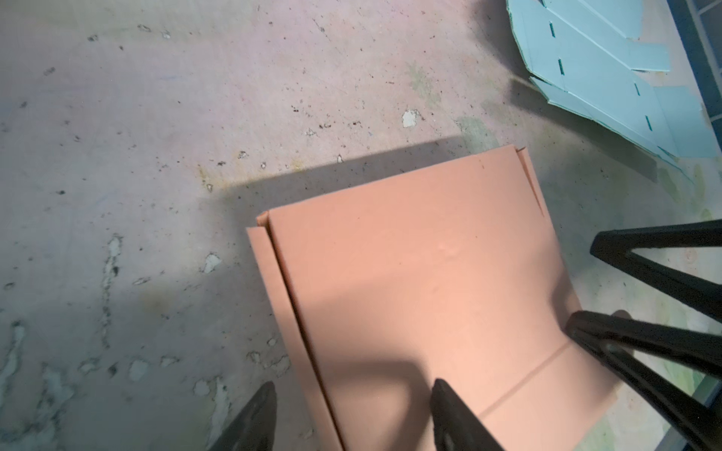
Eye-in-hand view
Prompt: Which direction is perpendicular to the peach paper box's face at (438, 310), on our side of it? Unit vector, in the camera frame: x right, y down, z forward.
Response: [0.37, -0.28, -0.88]

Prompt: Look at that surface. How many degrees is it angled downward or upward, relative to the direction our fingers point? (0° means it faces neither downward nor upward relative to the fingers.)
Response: 39 degrees upward

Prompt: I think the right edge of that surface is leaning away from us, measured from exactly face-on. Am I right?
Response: Yes

